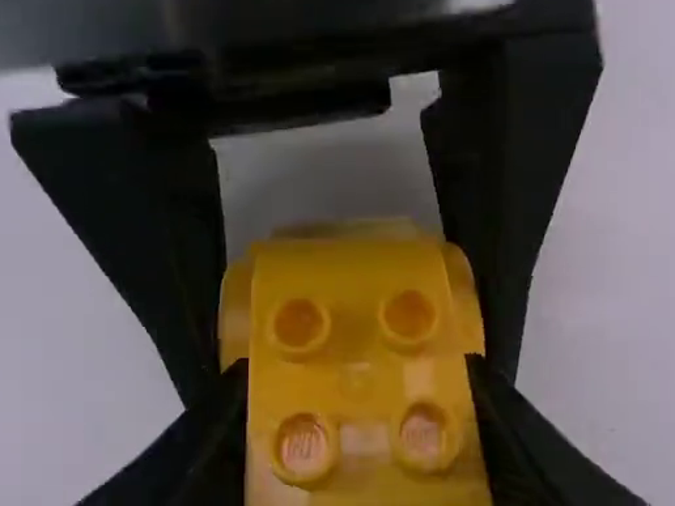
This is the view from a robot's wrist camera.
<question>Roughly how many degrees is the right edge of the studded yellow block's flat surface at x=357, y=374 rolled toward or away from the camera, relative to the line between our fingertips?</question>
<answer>2 degrees away from the camera</answer>
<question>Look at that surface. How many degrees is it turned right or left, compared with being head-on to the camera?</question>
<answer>2 degrees right</answer>
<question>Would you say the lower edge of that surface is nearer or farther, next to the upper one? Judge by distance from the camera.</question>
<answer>nearer</answer>
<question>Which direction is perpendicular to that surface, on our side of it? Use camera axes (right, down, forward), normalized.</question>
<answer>(-0.01, -0.43, -0.90)</answer>
